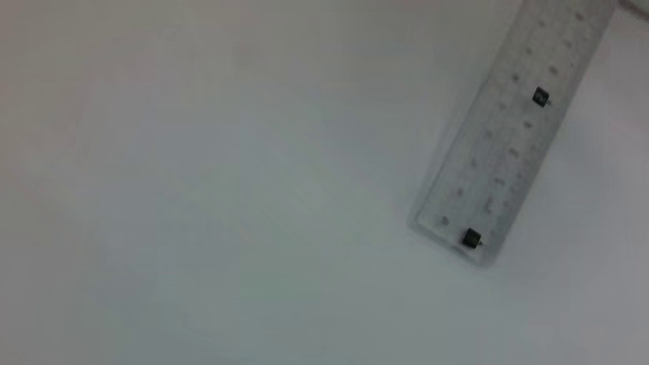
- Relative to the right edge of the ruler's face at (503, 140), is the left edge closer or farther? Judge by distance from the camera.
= closer
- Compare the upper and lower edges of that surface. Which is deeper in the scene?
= the upper edge
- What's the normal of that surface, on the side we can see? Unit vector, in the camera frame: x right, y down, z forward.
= x=0.40, y=-0.21, z=-0.89
